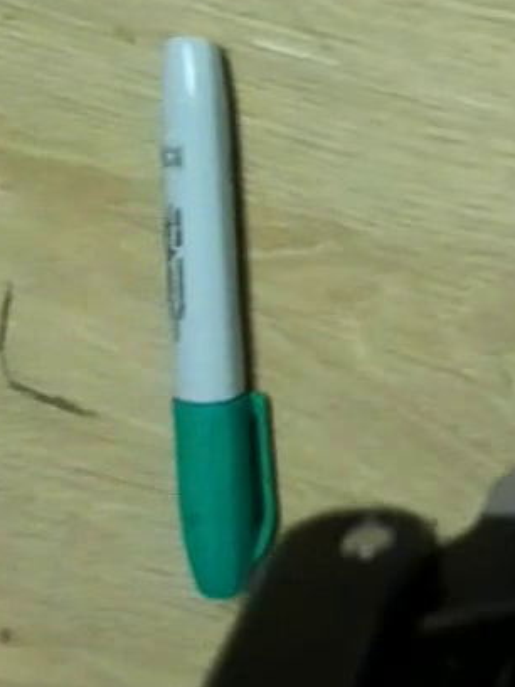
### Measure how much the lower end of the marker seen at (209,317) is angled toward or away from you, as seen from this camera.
9° away from me

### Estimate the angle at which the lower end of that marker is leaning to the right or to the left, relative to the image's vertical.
4° to the right

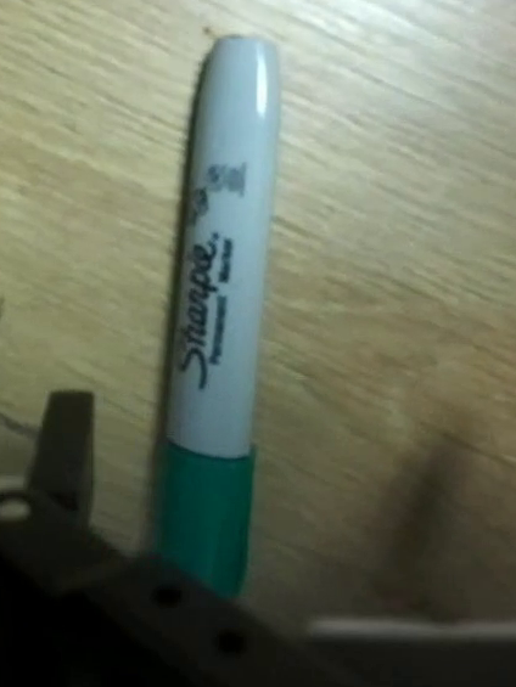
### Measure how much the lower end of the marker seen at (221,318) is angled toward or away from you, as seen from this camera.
14° away from me

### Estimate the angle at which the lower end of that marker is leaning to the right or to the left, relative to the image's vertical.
5° to the left

